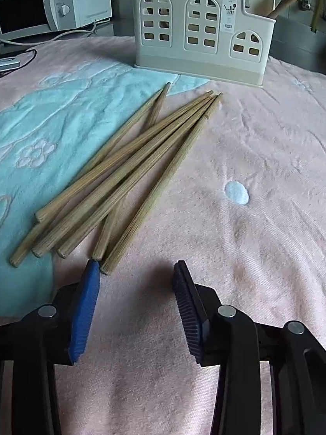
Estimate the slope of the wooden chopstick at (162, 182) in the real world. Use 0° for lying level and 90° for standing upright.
1°
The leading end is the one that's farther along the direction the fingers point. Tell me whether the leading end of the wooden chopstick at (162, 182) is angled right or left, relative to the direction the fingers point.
right
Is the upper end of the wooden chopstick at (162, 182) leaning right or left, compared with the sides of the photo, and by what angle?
33° right
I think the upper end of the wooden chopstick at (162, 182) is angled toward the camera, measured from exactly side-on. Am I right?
nope
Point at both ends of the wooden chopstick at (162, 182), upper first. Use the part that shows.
(220, 92) and (102, 272)
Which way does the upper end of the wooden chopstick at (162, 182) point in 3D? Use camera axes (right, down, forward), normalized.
x=0.43, y=-0.73, z=0.52
